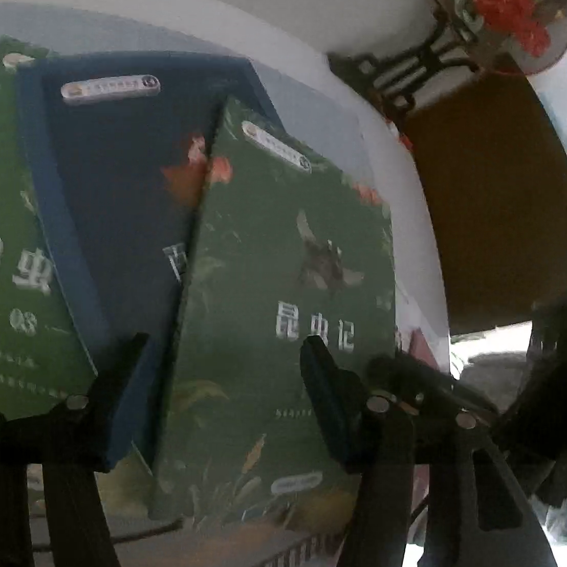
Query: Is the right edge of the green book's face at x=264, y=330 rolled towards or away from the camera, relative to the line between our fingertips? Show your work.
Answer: Normal (right, down, forward): [0.66, -0.19, -0.73]
Line between the fingertips: [0.98, 0.00, 0.20]
Result: away
